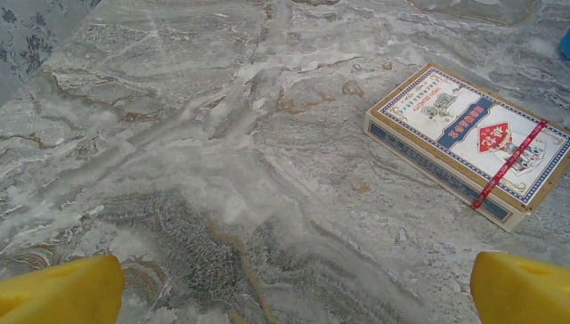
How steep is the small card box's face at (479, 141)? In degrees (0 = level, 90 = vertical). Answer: 1°
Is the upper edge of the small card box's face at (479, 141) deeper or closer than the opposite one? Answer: Deeper
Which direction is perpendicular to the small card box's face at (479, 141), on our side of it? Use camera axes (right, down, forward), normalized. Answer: (-0.09, -0.58, -0.81)
